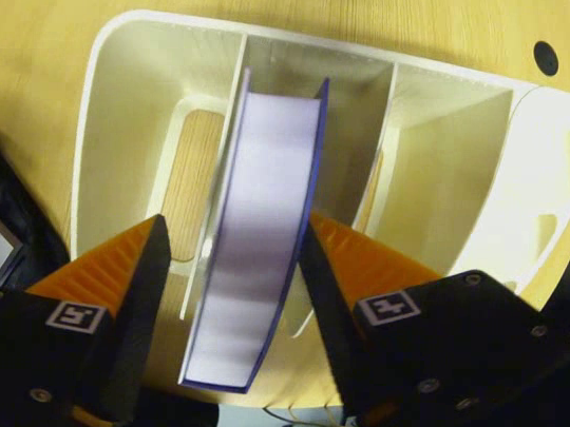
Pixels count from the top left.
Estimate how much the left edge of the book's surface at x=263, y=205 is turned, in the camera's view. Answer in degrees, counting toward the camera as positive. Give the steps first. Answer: Normal (right, down, forward): (0.10, 0.14, -0.99)
Result: 2
